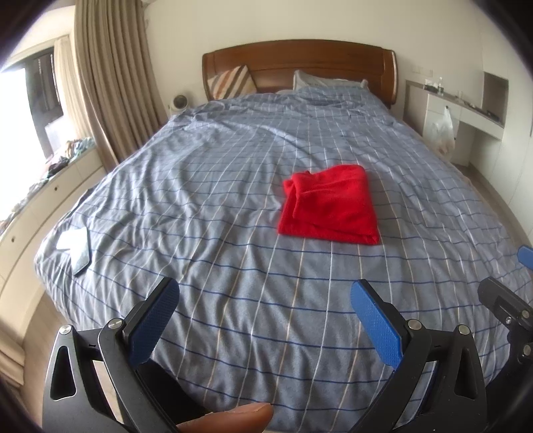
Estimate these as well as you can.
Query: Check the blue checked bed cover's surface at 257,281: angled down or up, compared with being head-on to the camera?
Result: up
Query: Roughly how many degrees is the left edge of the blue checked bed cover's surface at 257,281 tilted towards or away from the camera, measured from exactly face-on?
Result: 8 degrees away
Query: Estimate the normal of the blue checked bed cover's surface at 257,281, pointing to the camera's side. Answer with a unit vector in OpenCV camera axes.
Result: x=-0.08, y=-0.75, z=-0.66
